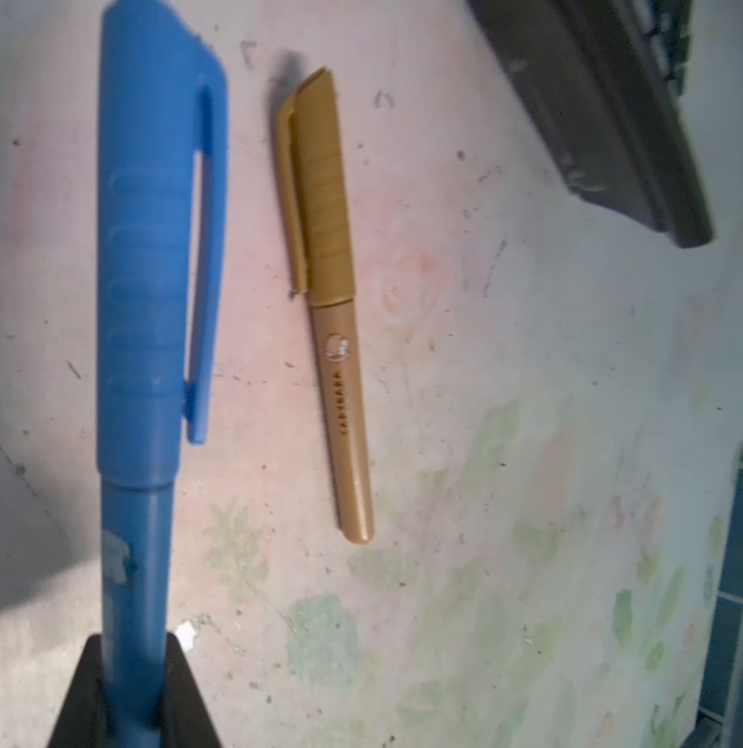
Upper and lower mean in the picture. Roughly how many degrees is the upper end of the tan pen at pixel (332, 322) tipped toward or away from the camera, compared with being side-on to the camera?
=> toward by 14°
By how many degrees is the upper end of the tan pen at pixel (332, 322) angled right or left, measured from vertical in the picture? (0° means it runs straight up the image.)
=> left by 8°
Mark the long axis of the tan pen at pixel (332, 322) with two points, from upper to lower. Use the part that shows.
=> (299, 79) and (362, 543)
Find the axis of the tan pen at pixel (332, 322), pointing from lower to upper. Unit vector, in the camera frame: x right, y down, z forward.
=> x=-0.12, y=-0.94, z=-0.31
